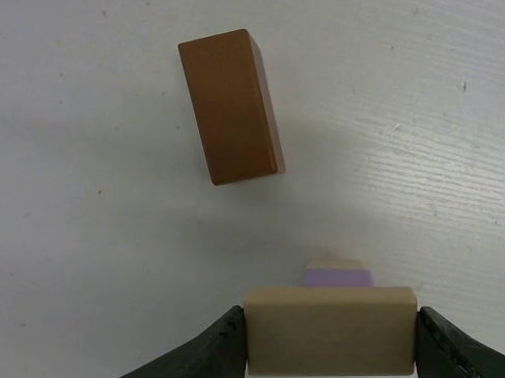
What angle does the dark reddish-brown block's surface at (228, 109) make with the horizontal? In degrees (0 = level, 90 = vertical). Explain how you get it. Normal (right, down, forward): x=-0.19, y=0.04, z=-0.98
Up: x=-0.21, y=0.04, z=-0.98
Result: 1°.
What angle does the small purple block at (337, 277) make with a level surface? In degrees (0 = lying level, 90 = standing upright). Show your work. Ends: left (302, 276); right (372, 278)
Axis, right to left (right, down, forward): x=-0.99, y=-0.02, z=0.16
Up: x=-0.21, y=0.04, z=-0.98
Result: 3°.
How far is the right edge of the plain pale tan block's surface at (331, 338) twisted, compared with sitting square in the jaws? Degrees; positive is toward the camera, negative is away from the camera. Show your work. Normal (right, down, forward): x=-0.23, y=0.06, z=-0.97
Line between the fingertips: x=0.98, y=-0.02, z=-0.20
Result: 2
